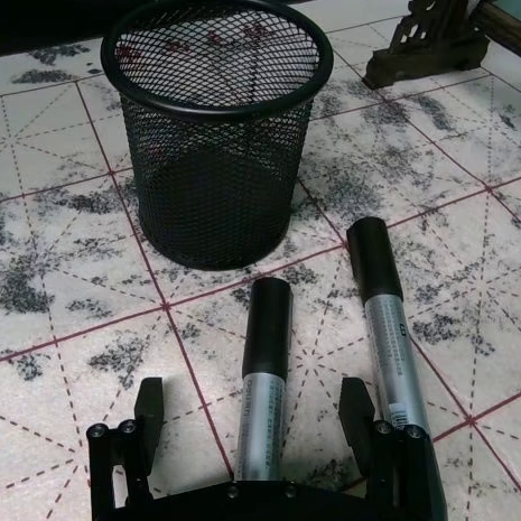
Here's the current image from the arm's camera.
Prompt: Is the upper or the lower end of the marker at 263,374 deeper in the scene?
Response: upper

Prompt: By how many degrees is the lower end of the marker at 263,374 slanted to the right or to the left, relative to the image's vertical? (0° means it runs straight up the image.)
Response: left by 5 deg

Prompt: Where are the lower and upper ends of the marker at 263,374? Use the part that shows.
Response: 254,482 and 271,278

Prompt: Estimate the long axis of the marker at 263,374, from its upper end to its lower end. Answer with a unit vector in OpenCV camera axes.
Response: [-0.08, 0.83, -0.54]

